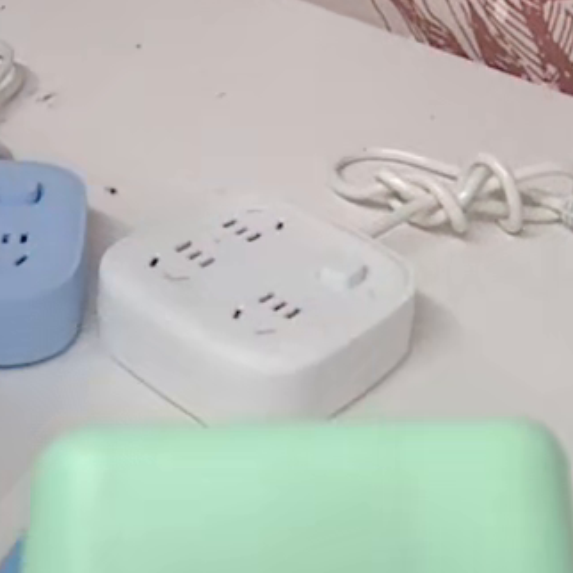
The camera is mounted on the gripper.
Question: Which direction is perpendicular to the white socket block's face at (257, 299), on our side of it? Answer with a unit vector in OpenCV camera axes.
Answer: [0.08, -0.84, -0.54]

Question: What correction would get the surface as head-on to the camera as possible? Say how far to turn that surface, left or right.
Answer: Turn it left by 7°.

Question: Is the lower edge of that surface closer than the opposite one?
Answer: Yep.

